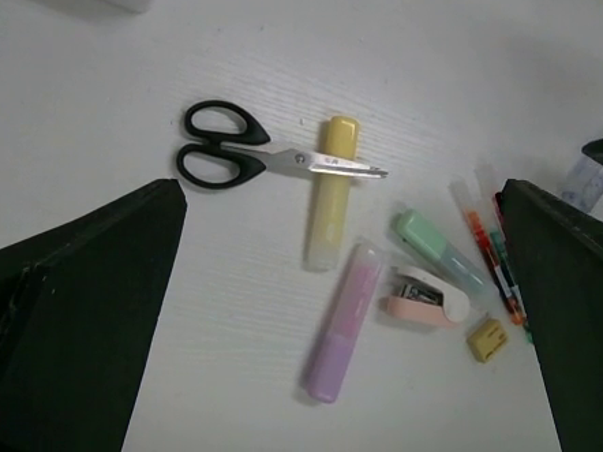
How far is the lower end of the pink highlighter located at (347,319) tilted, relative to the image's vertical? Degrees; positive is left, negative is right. 20
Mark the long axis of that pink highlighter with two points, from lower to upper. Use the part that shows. (318,400) and (374,245)
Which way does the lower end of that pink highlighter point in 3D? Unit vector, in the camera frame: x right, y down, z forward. (-0.38, 0.89, -0.25)
